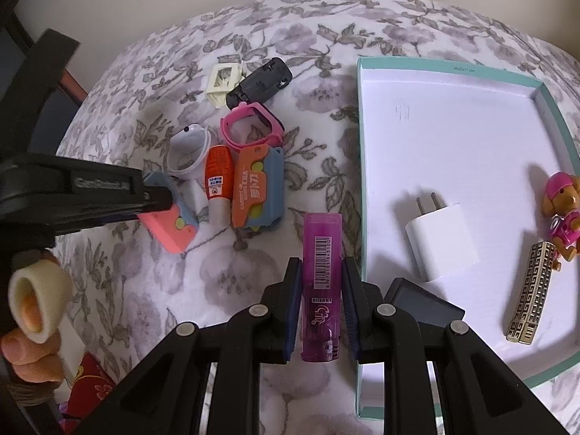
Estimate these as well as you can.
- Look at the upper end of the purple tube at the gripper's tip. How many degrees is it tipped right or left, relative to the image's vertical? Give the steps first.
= Ends: upper (x=322, y=213); lower (x=320, y=362)
Result: 1° right
